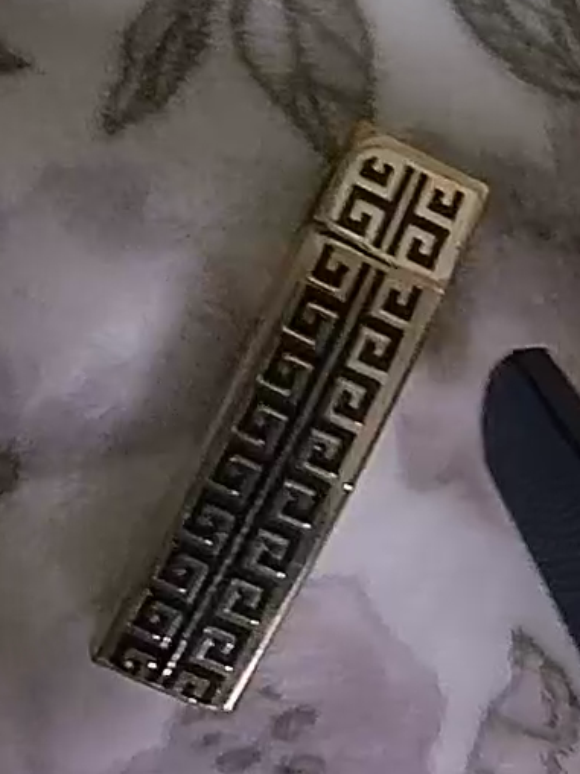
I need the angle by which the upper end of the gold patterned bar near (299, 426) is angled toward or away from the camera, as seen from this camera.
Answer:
2 deg toward the camera
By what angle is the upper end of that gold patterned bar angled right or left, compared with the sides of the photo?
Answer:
26 deg right
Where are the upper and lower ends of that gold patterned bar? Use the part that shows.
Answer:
(422, 148) and (159, 693)
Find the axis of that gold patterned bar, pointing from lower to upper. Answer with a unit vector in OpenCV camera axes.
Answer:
[0.42, -0.91, 0.00]
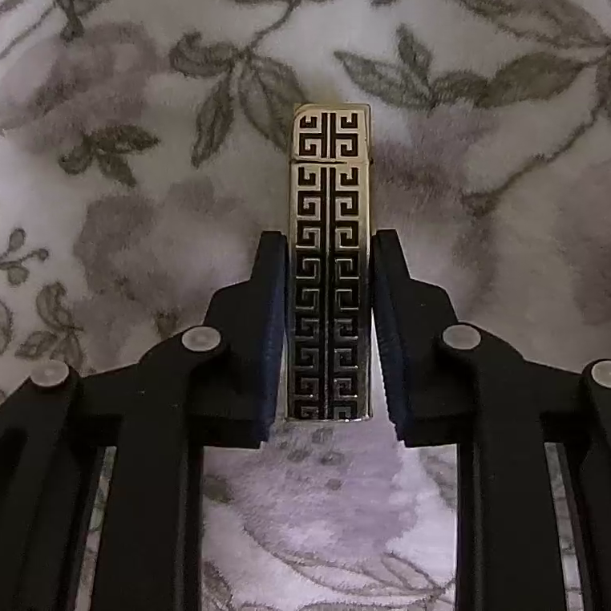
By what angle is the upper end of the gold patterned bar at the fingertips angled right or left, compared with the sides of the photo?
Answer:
2 deg right
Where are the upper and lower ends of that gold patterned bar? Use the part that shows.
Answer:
(336, 104) and (324, 422)
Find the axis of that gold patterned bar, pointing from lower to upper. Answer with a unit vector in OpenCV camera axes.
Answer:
[0.04, -1.00, -0.03]
